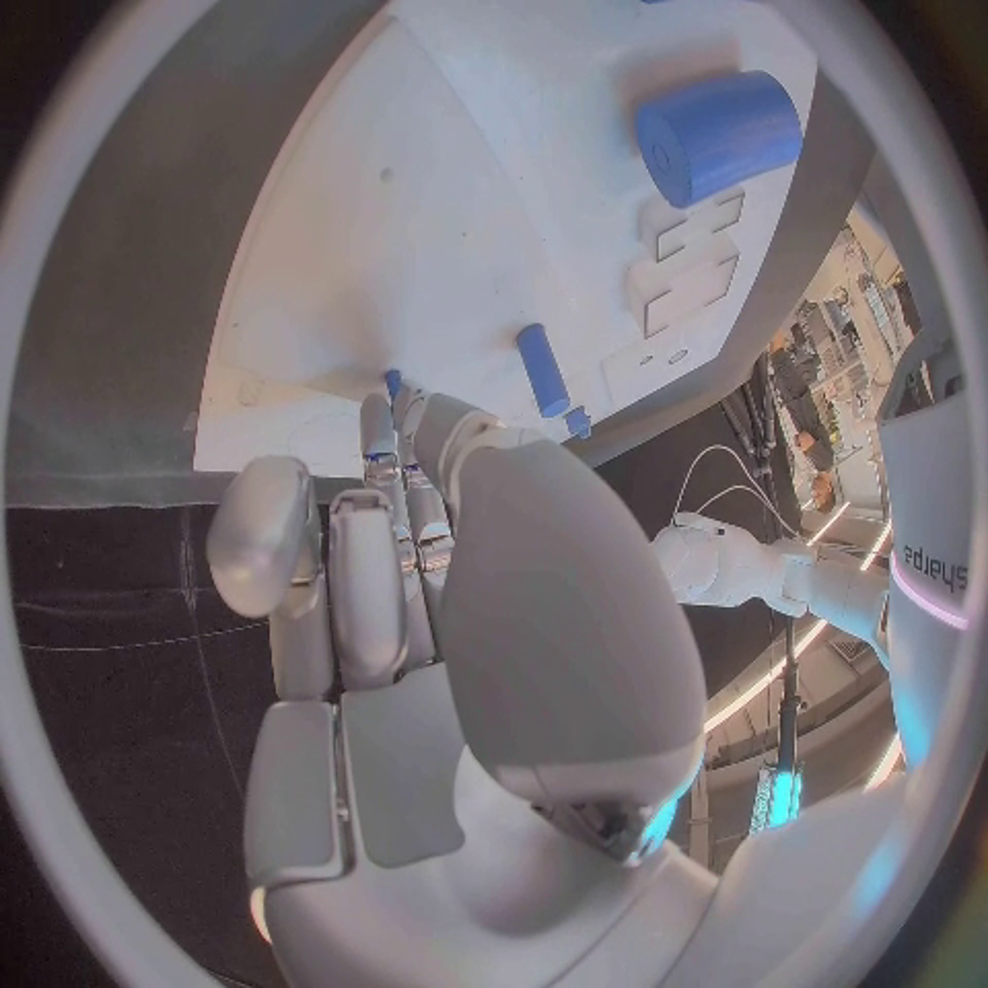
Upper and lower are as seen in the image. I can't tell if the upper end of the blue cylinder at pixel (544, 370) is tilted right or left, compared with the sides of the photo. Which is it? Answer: left
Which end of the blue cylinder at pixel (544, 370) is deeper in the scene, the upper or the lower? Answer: upper
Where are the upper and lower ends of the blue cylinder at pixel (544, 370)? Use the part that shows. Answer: (526, 327) and (560, 413)
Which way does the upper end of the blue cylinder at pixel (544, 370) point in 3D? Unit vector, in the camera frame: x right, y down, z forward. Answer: (-0.30, -0.92, 0.26)
